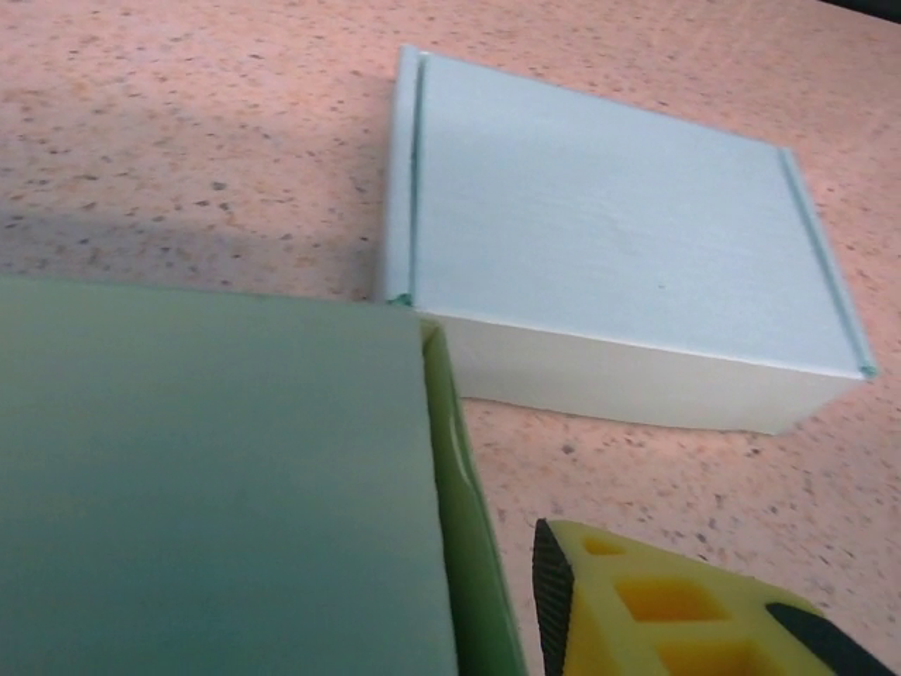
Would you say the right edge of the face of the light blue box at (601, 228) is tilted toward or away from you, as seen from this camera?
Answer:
Away
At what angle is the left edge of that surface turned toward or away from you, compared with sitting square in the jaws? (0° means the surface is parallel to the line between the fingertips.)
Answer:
Toward by 16 degrees
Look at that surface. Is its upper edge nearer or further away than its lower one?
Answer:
Further away
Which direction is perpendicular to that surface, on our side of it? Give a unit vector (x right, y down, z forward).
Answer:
x=0.26, y=-0.46, z=-0.85
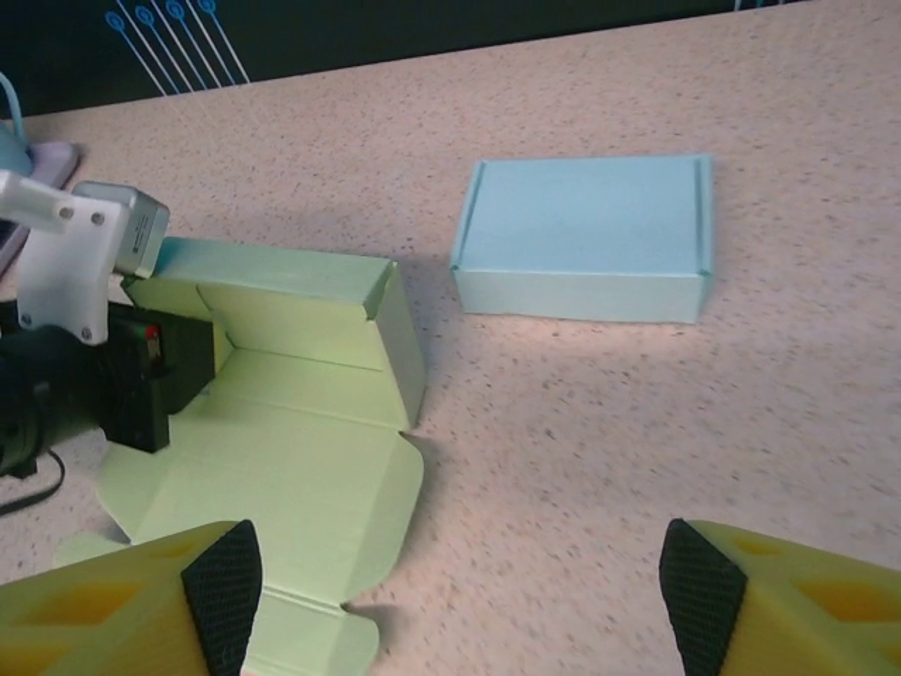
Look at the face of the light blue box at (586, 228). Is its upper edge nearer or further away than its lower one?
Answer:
Further away
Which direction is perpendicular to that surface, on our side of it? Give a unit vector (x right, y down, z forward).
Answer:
x=-0.22, y=-0.53, z=-0.82
